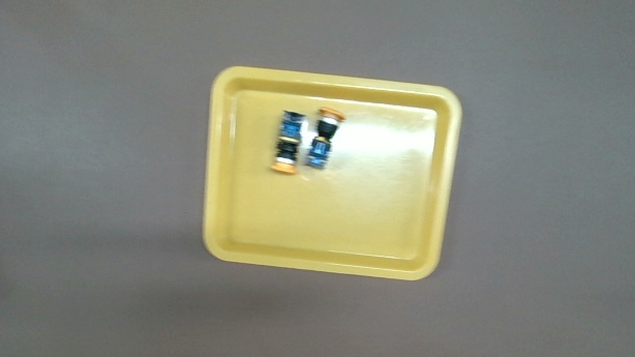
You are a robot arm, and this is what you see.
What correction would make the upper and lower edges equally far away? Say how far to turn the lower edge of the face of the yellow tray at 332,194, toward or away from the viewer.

turn it 2° toward the viewer

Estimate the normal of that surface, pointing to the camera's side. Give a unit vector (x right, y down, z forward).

(-0.02, 0.00, -1.00)

